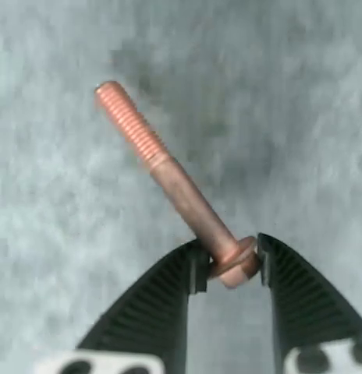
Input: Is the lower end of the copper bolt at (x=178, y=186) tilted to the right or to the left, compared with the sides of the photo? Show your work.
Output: Ends: lower (x=248, y=279); upper (x=101, y=84)
Result: to the right
